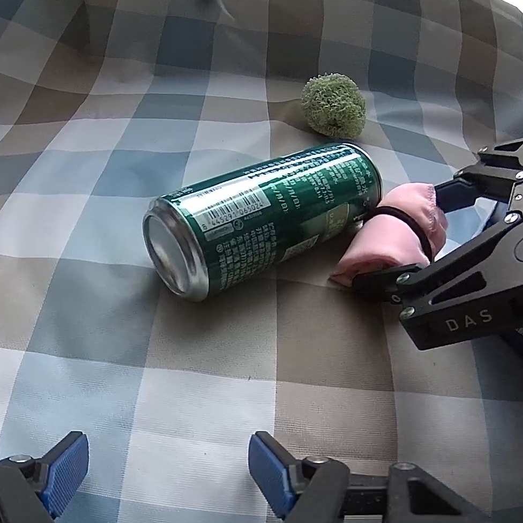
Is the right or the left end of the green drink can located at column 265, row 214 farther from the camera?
The right end
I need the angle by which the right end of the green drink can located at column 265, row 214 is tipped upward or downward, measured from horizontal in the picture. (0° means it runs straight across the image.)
24° upward
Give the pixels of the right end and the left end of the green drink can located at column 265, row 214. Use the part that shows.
column 376, row 167 and column 154, row 267
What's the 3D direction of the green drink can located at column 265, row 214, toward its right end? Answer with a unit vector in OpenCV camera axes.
x=0.77, y=-0.41, z=0.50
